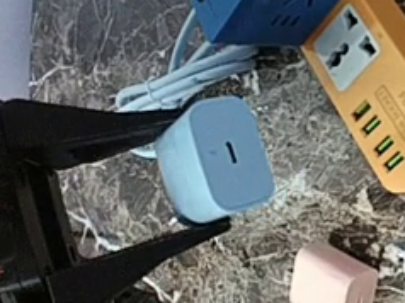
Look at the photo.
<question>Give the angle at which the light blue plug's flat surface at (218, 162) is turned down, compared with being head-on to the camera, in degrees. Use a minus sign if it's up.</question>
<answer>-15</answer>
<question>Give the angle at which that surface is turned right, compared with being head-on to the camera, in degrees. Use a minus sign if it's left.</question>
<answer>23</answer>
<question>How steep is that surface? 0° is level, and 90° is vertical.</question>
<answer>78 degrees</answer>
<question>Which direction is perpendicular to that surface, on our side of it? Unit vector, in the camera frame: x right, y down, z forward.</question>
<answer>[0.36, -0.25, -0.90]</answer>
